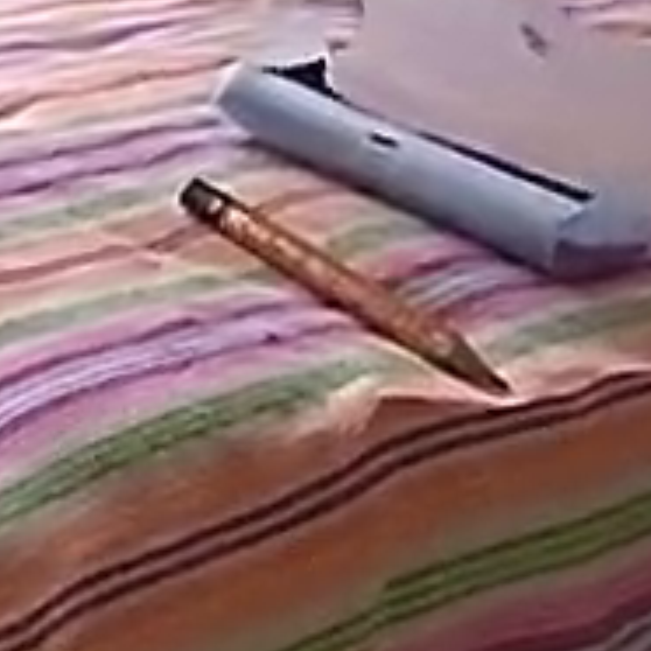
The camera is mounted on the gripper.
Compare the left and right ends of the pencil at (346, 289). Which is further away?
Left
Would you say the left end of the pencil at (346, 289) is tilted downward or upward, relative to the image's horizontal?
Up
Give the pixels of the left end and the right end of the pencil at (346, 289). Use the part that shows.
(180, 192) and (510, 388)
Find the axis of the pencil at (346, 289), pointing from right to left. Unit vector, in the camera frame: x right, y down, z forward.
x=-0.59, y=-0.37, z=0.72
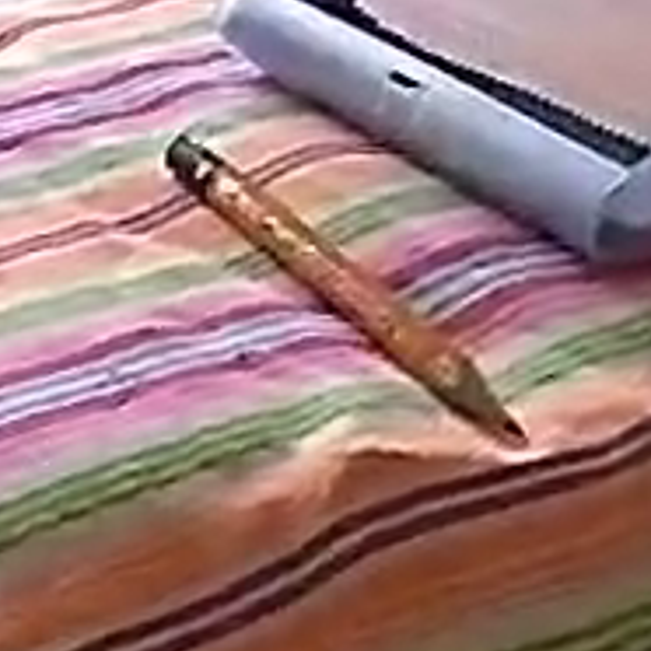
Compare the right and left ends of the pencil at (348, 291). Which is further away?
Left
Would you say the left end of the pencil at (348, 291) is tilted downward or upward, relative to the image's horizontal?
Up
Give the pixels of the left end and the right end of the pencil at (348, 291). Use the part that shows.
(165, 148) and (524, 440)
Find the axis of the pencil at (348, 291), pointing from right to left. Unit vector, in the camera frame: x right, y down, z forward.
x=-0.53, y=-0.41, z=0.74
